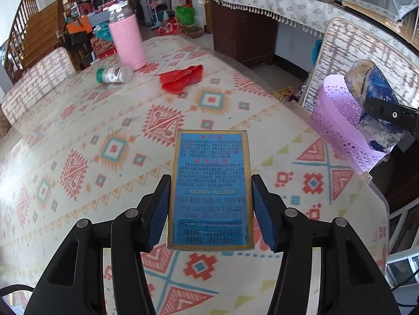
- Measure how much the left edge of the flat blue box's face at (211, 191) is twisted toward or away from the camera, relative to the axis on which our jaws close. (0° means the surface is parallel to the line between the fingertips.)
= 0°
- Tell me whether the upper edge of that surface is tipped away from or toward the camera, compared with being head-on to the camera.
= away
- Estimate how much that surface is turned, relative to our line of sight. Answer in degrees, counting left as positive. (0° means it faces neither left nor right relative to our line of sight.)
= -1
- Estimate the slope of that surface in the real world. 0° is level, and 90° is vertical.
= 8°
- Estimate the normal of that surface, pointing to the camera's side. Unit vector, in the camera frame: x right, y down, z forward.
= (0.00, -0.41, -0.91)
